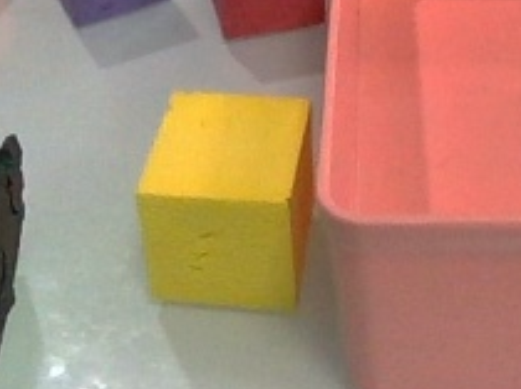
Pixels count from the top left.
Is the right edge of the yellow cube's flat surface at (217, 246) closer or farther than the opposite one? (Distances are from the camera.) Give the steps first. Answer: Normal (right, down, forward): (-0.17, 0.70, -0.69)
Result: Closer.
